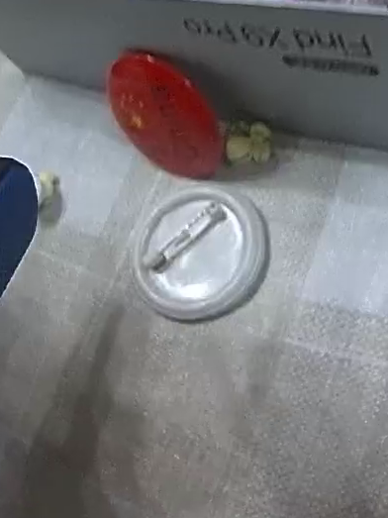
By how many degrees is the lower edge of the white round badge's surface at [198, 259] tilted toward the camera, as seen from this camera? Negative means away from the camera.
20
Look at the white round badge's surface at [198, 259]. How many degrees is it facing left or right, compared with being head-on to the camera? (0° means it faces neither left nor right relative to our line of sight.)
28 degrees left.
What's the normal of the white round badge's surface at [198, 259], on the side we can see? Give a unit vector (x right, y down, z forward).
[-0.46, -0.31, -0.83]
